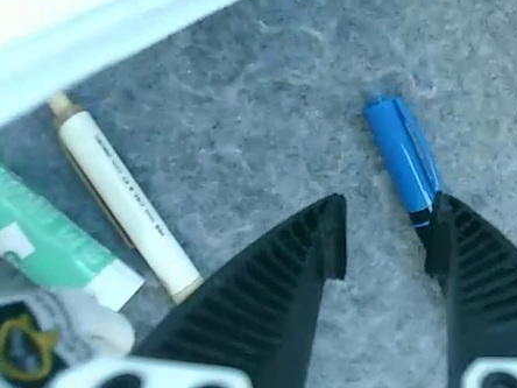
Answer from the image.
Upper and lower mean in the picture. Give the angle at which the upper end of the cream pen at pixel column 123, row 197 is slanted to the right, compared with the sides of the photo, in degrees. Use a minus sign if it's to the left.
-35

